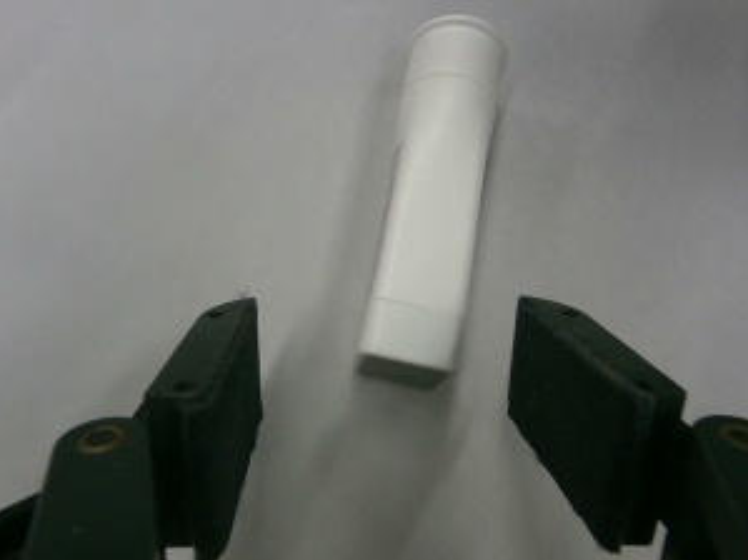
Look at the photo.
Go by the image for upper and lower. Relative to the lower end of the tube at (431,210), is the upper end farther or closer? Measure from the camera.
farther
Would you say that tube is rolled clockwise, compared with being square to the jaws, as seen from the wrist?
yep
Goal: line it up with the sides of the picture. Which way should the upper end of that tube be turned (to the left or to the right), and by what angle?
turn it 10° to the left
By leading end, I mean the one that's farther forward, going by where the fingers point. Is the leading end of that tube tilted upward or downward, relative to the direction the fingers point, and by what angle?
50° upward
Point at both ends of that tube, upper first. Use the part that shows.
(464,16) and (402,384)
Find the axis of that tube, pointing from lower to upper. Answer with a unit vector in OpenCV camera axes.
(0.18, -0.89, 0.41)
